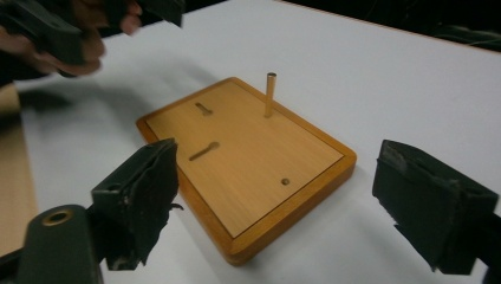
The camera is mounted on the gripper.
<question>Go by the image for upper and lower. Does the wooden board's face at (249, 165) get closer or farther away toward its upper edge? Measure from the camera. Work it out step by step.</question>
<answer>Normal (right, down, forward): x=-0.09, y=-0.72, z=-0.69
Result: Farther away</answer>
